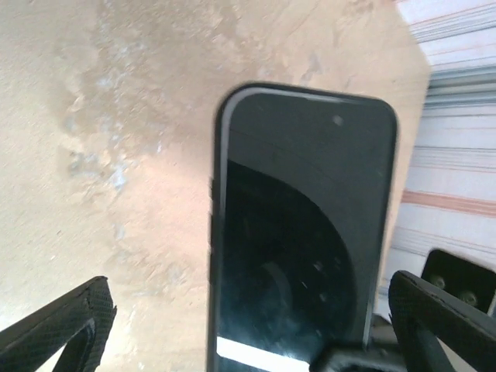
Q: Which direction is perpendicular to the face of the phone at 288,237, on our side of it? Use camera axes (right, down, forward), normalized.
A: x=0.28, y=0.20, z=-0.94
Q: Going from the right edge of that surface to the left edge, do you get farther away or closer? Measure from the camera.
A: Closer
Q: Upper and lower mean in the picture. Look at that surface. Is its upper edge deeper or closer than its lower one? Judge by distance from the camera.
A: Closer
